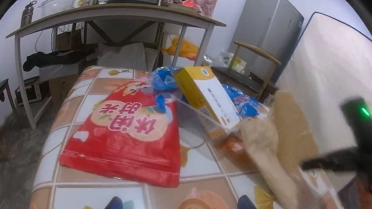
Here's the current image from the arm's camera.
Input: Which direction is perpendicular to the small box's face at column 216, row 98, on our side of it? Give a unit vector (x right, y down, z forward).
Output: [0.57, -0.50, -0.66]
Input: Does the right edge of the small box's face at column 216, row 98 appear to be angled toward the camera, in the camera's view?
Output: no
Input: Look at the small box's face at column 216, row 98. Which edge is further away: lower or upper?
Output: upper
